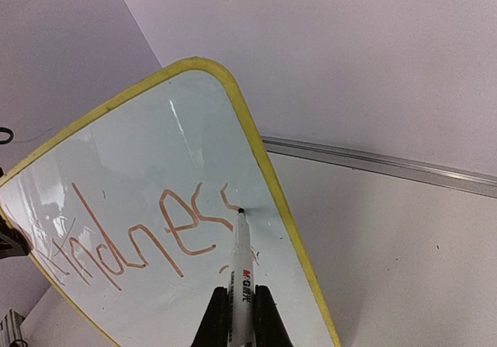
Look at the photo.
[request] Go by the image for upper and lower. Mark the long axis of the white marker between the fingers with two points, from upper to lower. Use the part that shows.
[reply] (242, 209) and (240, 346)
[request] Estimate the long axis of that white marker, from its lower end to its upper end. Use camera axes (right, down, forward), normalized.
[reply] (-0.01, -0.40, 0.92)
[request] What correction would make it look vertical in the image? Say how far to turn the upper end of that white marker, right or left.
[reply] turn it 1 degree left
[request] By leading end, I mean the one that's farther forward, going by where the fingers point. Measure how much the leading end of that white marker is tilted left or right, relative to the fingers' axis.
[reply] 0 degrees
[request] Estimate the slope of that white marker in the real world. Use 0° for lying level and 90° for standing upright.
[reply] 17 degrees
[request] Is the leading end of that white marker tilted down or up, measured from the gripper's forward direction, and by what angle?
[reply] 6 degrees down
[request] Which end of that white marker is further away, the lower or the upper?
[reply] upper
